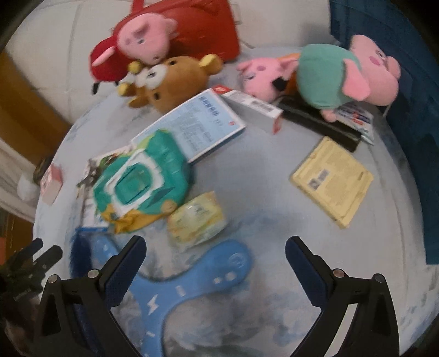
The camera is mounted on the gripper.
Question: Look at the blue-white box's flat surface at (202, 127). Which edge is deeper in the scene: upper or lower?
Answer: Upper.

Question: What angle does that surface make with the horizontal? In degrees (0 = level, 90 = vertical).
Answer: 18 deg.

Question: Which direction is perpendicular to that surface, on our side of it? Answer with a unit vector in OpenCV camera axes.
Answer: [-0.04, -0.19, -0.98]

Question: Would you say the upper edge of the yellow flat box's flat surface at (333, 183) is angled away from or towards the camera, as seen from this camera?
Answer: Away.

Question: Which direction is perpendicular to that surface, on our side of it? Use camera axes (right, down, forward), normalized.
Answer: [-0.23, -0.42, -0.88]

